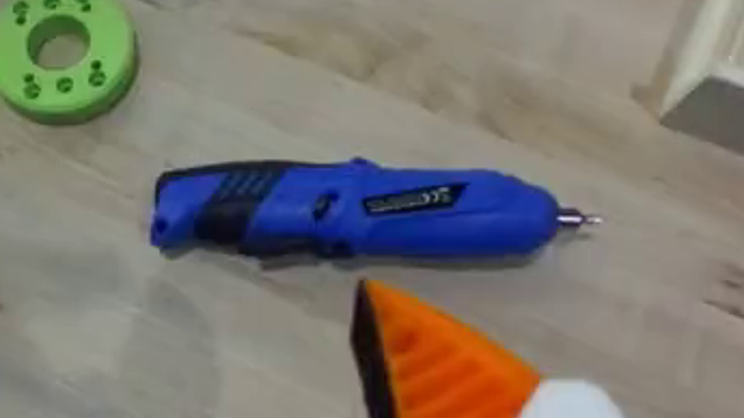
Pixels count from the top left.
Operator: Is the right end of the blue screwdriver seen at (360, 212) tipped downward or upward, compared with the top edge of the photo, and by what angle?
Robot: downward by 3°
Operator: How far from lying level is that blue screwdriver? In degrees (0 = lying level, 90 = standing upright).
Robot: 2°
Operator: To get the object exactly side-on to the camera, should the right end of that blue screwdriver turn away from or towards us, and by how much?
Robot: turn it towards us by 6°
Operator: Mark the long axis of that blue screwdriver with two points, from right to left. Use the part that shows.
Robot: (600, 225) and (153, 201)
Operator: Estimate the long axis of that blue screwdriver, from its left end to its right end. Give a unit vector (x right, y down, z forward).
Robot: (0.99, 0.06, 0.12)
